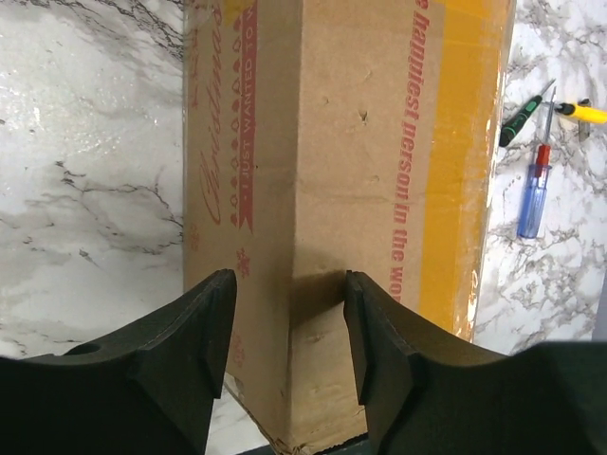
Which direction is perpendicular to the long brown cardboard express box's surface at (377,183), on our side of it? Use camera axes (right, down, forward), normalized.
[0.52, 0.15, -0.84]
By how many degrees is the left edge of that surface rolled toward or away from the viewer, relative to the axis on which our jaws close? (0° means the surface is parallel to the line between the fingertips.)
toward the viewer by 32 degrees
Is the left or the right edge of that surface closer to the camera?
the left edge
